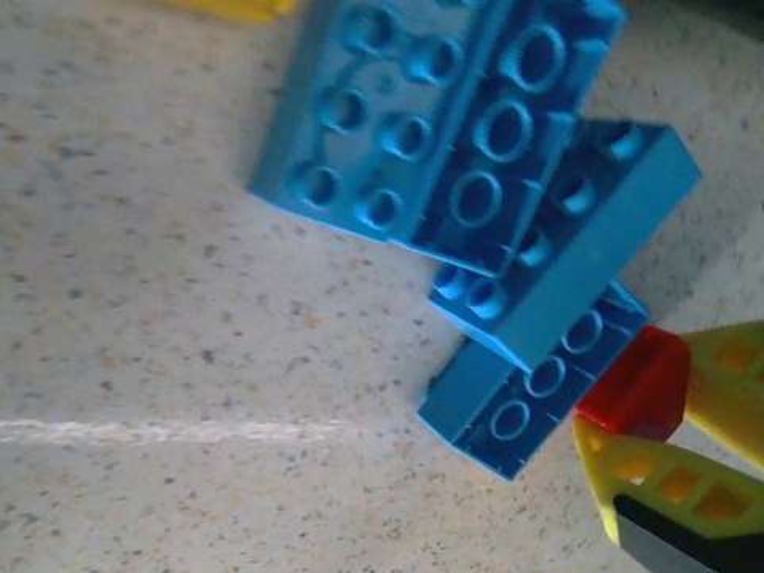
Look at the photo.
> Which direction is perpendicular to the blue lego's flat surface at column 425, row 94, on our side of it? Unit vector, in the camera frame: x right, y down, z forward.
(0.43, 0.27, -0.86)
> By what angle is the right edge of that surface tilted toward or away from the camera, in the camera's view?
Away by 29 degrees.
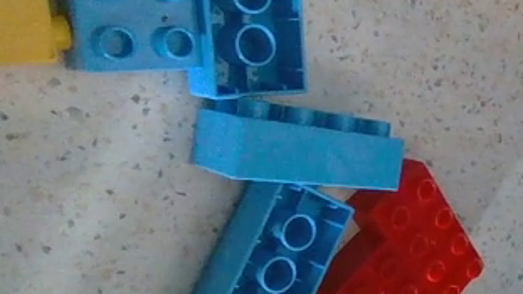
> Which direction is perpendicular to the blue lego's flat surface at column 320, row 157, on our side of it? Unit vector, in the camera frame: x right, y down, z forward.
(0.44, 0.12, -0.89)
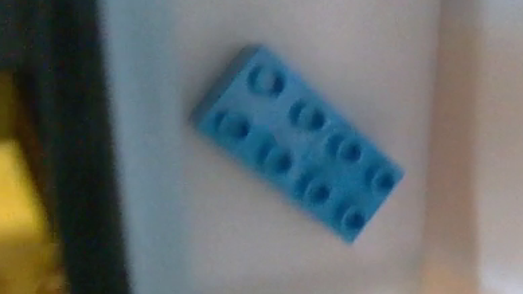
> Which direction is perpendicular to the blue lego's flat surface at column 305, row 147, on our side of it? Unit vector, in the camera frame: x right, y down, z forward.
(0.27, 0.09, -0.96)
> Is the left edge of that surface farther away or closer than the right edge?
Closer.
